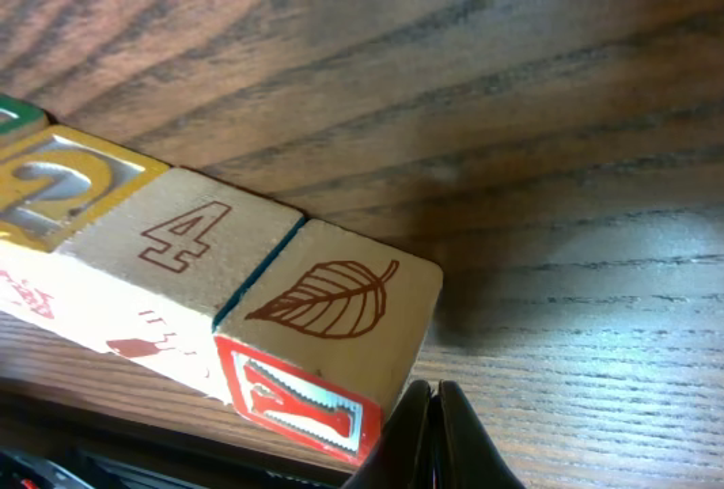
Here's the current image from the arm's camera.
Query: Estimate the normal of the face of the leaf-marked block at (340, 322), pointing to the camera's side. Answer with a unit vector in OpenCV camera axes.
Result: [0.07, -0.67, -0.74]
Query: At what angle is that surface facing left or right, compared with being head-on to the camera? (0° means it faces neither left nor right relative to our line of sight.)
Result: 2 deg right
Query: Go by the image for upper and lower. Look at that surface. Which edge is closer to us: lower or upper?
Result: Lower
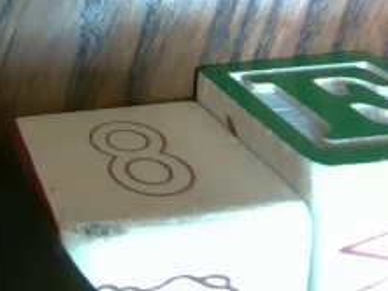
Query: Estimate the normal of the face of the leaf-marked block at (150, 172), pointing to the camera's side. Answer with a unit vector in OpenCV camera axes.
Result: [0.10, -0.83, -0.54]
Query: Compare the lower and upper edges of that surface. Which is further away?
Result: Upper
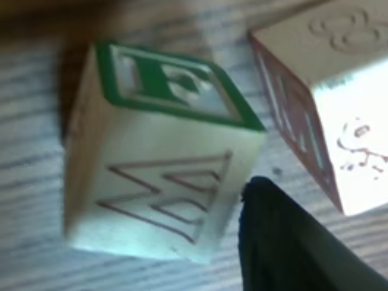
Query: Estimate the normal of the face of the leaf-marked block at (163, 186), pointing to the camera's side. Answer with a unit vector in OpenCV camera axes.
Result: [0.23, 0.51, -0.83]
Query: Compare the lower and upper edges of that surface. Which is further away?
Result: Lower
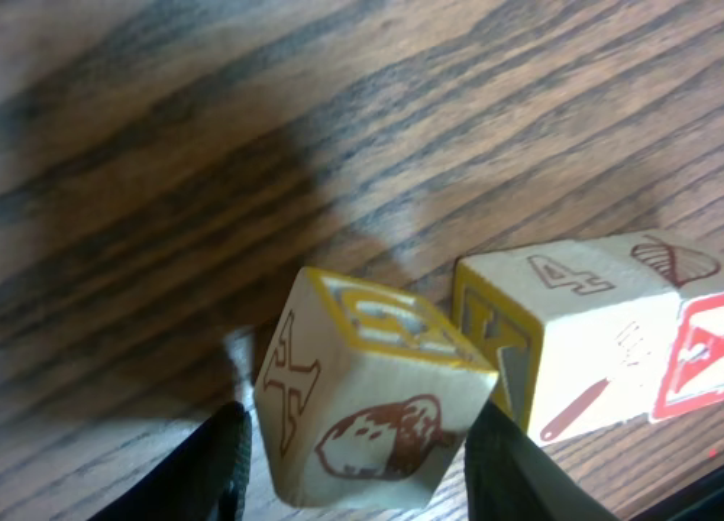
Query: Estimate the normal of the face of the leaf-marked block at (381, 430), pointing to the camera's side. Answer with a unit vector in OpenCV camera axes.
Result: [0.27, 0.33, -0.90]
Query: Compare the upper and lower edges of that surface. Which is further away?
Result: Lower
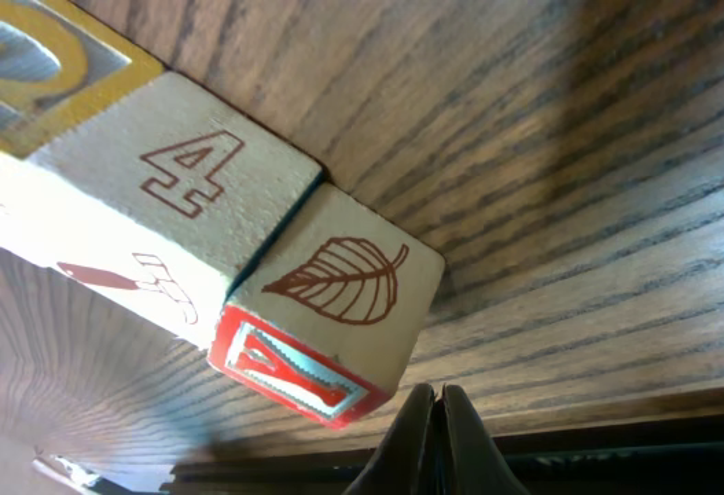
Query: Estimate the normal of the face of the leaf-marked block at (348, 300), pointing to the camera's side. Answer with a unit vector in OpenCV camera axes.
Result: [0.28, -0.45, -0.85]
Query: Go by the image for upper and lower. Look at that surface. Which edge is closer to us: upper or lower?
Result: Lower
